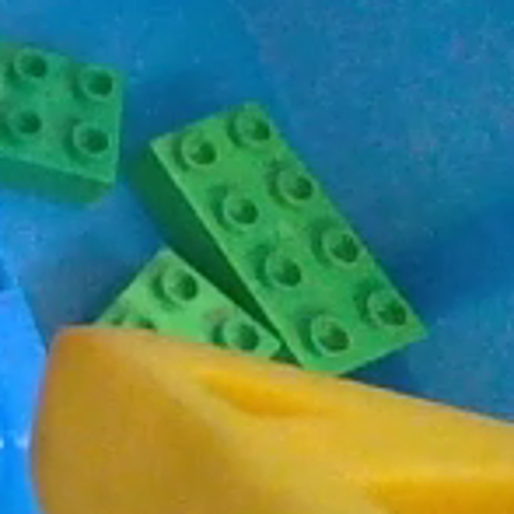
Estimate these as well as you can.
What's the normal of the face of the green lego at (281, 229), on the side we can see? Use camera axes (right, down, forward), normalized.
[0.40, -0.31, -0.87]
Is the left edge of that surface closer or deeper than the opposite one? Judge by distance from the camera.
closer
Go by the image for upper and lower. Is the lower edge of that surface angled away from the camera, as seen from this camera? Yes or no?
no
